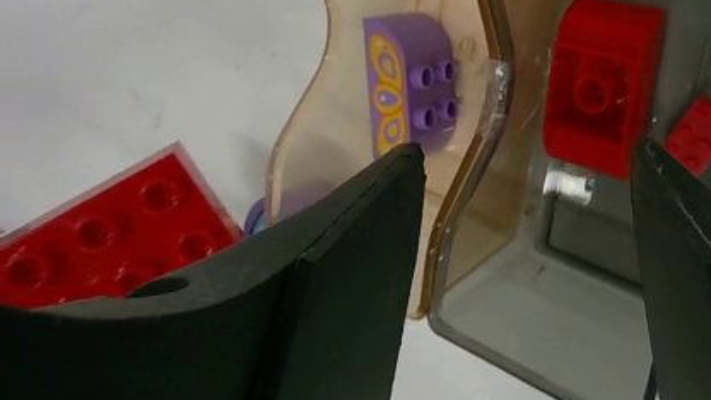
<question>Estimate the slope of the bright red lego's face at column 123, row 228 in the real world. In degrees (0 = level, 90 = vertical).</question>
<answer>52°.</answer>
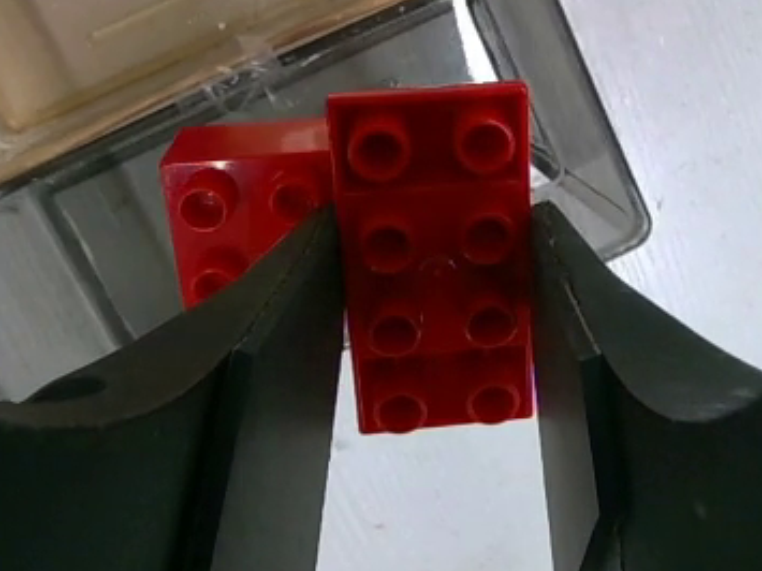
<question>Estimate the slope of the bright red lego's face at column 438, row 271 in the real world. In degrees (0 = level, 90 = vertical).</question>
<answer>10°.</answer>
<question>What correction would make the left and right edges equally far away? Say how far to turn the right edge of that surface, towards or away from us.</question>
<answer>0°.</answer>
